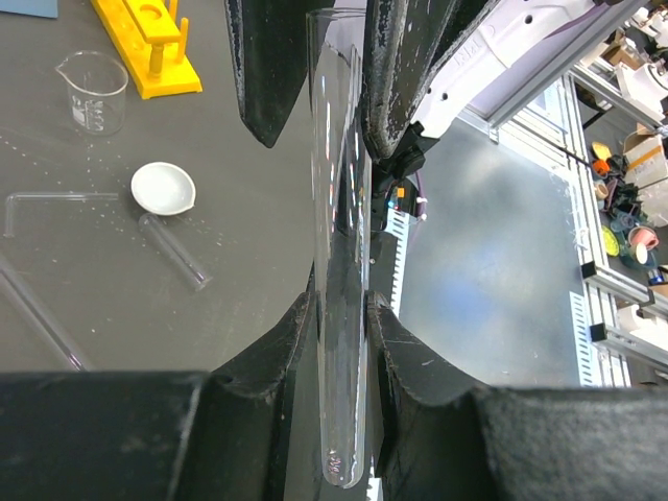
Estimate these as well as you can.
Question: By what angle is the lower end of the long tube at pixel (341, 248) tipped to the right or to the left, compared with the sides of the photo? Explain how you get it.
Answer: Ends: lower (346, 487); upper (337, 9)
Result: 1 degree right

